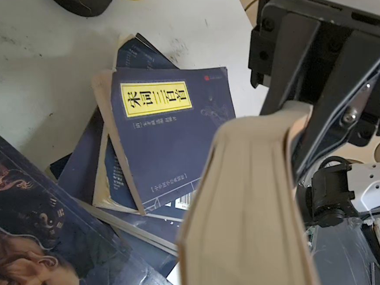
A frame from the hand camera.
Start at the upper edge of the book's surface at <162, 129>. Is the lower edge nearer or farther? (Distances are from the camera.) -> Nearer.
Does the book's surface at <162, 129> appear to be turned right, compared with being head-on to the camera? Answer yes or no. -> Yes.
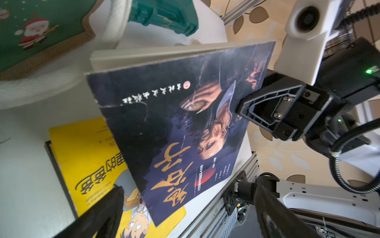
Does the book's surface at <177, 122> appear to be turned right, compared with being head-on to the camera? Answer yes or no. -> Yes.
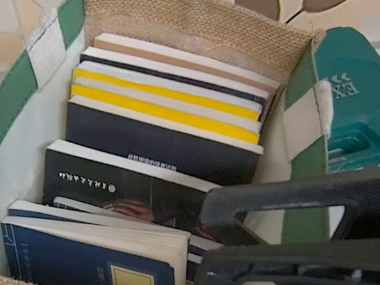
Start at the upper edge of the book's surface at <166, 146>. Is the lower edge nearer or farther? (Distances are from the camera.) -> Farther.
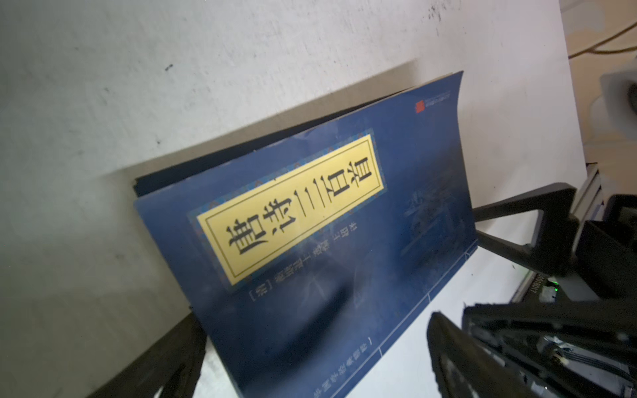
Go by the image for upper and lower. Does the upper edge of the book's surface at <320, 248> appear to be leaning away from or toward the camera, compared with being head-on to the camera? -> Toward.
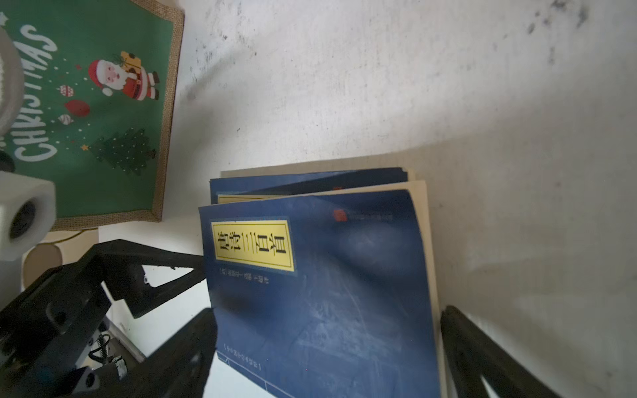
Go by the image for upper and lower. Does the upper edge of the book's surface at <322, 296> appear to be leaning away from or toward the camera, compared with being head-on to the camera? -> Toward.
